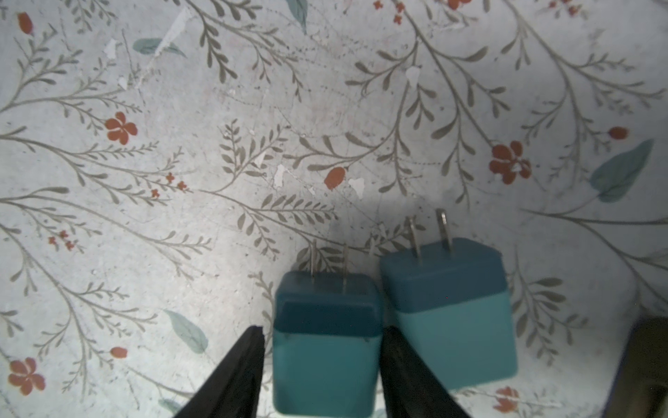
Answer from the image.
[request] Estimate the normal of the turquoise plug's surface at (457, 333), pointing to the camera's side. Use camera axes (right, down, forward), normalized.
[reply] (0.05, 0.10, -0.99)
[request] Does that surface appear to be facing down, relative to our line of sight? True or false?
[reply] true
